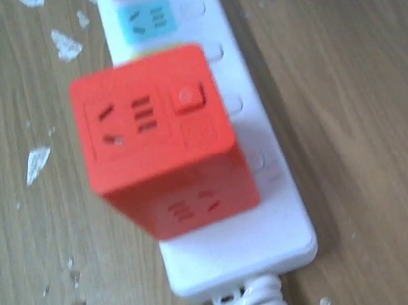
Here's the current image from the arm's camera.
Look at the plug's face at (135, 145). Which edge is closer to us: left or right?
Right
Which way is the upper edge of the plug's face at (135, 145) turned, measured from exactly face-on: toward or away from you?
Away
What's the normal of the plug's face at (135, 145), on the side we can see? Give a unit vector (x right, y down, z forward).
x=-0.27, y=-0.50, z=-0.82
